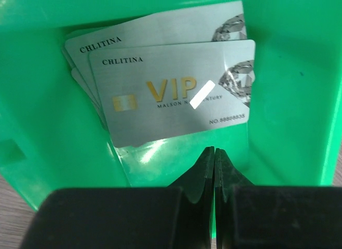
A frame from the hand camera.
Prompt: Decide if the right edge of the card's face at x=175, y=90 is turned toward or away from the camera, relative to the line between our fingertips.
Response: away from the camera

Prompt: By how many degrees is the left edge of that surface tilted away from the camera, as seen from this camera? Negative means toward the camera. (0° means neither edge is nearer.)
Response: -12

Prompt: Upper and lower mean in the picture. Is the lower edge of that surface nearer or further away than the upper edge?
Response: further away

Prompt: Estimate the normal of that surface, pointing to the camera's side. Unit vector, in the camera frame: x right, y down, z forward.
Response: [0.19, 0.44, -0.88]

